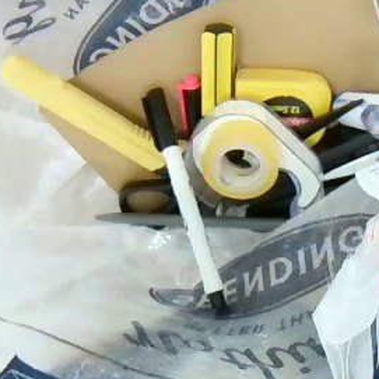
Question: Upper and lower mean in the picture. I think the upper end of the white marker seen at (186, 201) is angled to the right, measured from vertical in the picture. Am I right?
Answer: no

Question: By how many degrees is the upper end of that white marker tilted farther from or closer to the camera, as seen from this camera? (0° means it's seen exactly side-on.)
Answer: 17 deg farther

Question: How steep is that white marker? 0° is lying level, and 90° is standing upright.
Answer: 19 deg

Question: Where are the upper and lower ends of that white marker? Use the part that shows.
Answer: (152, 90) and (223, 311)

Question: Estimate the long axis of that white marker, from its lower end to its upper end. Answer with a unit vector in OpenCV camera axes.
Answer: x=-0.30, y=-0.91, z=0.29

